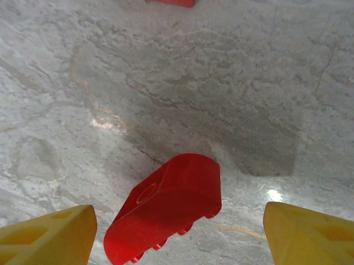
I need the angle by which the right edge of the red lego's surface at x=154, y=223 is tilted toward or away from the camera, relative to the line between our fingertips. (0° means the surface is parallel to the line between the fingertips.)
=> 8° toward.
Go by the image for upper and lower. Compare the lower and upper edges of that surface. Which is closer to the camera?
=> Upper.
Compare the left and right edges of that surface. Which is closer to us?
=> Right.
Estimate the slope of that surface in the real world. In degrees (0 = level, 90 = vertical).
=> 2°.
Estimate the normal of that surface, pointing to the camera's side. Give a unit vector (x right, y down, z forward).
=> (-0.13, 0.34, -0.93)
